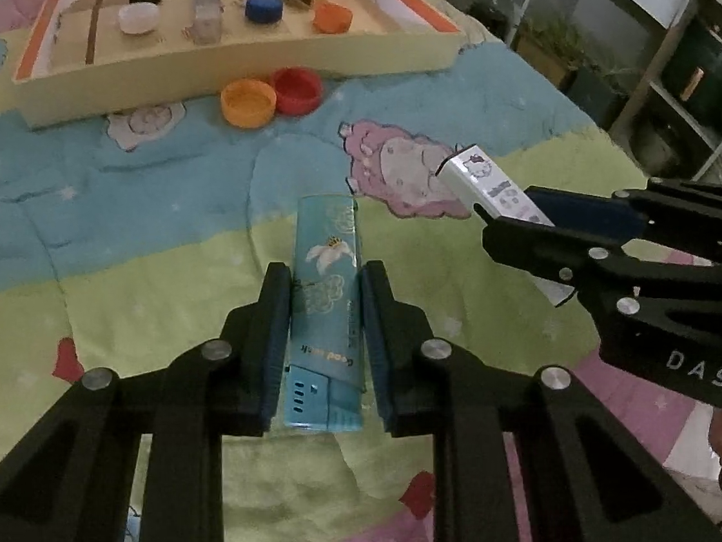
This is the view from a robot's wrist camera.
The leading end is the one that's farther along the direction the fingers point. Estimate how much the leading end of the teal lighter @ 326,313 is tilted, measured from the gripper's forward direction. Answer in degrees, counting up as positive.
39
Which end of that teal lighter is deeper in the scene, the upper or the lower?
The upper end
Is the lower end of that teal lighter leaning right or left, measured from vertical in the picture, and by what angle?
1° right
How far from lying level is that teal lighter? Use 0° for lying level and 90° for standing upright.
7°
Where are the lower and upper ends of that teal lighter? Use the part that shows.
328,431 and 324,194
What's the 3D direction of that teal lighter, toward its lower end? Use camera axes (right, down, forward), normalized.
x=0.06, y=0.93, z=-0.36
